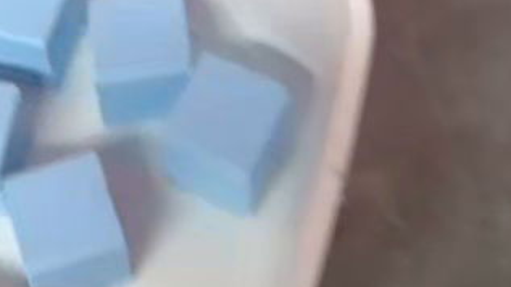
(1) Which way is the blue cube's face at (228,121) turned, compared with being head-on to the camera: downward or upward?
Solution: up
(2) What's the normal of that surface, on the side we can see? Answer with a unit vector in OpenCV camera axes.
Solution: x=-0.01, y=-0.46, z=-0.89
